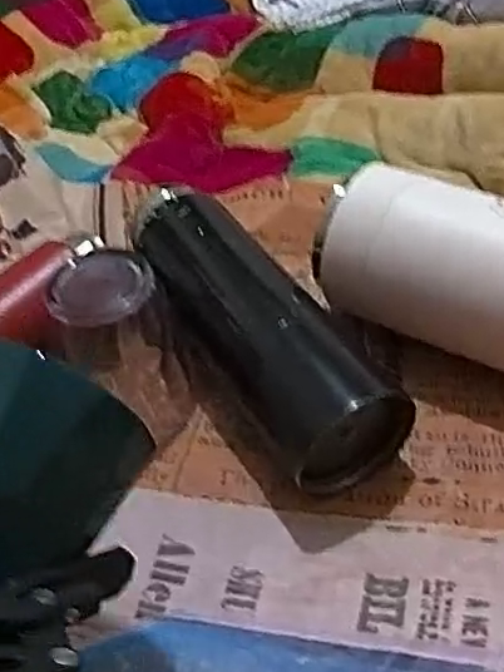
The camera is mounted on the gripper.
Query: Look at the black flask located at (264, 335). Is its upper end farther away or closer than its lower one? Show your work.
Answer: Ends: upper (153, 194); lower (376, 474)
Axis, lower to upper (right, down, forward): x=-0.48, y=-0.61, z=0.63
Result: Farther away.
